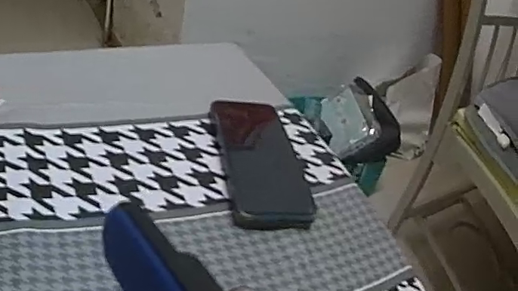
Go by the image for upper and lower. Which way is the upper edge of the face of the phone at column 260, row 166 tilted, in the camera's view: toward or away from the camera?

Away

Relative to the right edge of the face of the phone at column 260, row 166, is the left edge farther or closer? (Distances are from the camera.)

Closer

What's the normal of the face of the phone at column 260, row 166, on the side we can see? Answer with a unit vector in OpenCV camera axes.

x=0.28, y=-0.79, z=-0.55

